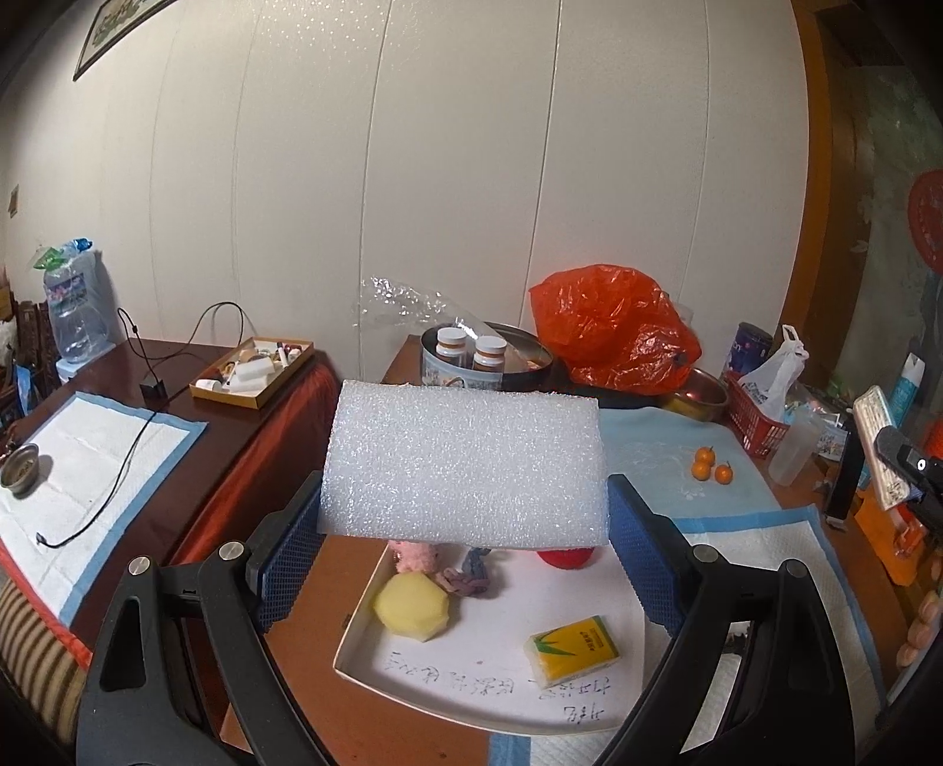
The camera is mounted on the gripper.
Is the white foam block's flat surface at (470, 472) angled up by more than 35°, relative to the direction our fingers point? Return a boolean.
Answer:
True
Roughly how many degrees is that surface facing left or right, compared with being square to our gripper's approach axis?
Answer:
Right by 2°.
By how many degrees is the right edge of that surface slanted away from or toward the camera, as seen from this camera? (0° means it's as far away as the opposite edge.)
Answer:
Away by 3°.
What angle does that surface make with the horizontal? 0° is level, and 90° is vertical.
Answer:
32°.
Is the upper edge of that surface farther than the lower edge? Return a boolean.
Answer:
True
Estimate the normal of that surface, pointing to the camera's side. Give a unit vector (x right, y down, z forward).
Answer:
[0.05, -0.49, -0.87]
